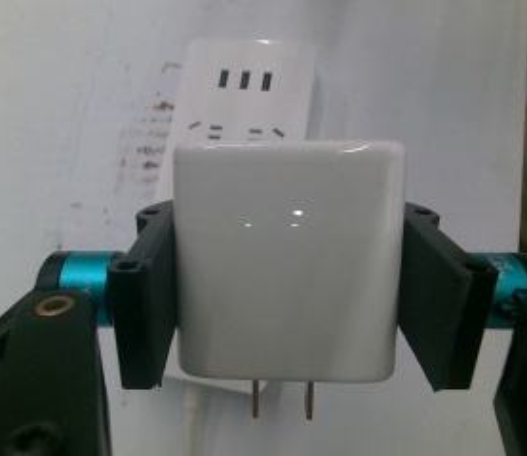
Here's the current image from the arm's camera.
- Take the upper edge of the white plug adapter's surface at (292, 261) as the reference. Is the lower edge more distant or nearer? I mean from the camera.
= more distant
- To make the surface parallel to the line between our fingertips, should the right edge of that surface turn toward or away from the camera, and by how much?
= turn it away from the camera by 3 deg
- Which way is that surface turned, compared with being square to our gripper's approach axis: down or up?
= up
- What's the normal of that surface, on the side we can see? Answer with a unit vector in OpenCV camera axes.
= [-0.01, 0.13, -0.99]
